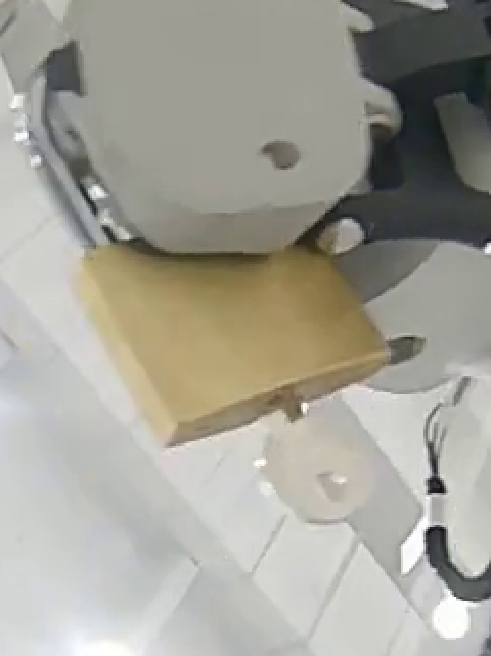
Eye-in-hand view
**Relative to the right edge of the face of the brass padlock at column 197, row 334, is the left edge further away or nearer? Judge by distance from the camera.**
nearer

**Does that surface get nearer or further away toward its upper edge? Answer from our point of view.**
further away

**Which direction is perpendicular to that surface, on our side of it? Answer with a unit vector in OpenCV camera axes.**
[0.30, -0.47, -0.83]

